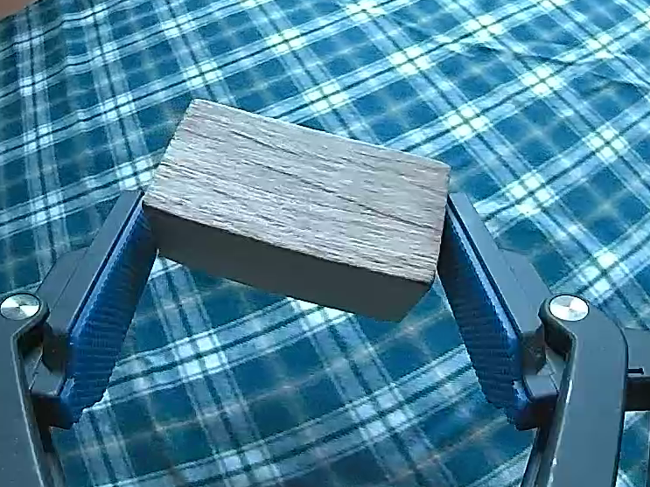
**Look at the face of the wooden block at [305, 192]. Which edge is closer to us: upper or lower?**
lower

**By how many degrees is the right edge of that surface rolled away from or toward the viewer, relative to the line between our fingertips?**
2° away

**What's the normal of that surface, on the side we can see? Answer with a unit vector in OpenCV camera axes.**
x=0.10, y=-0.38, z=-0.92

